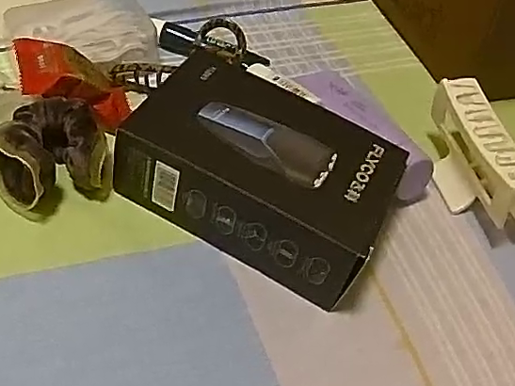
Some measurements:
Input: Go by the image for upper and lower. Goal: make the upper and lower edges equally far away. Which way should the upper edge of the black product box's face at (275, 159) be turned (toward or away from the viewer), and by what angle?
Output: Turn it 45 degrees toward the viewer
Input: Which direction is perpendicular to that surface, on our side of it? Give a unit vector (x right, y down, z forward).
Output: [0.18, -0.66, -0.73]
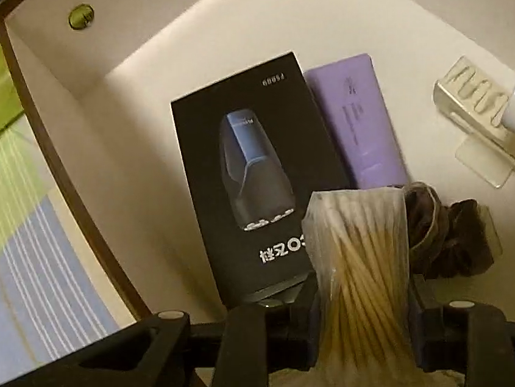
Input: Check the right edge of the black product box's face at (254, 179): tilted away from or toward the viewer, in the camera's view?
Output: Toward the viewer
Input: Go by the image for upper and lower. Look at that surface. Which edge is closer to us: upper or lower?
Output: The lower edge
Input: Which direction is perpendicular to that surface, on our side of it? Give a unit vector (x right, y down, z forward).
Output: [-0.26, -0.36, -0.90]
